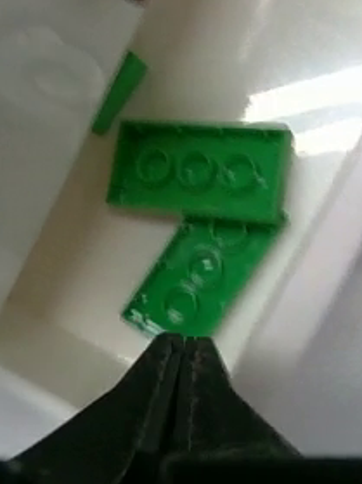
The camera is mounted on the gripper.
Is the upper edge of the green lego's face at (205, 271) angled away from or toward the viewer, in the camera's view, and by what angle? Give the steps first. Normal (right, down, forward): x=-0.23, y=-0.22, z=-0.95
Result: 10° away.
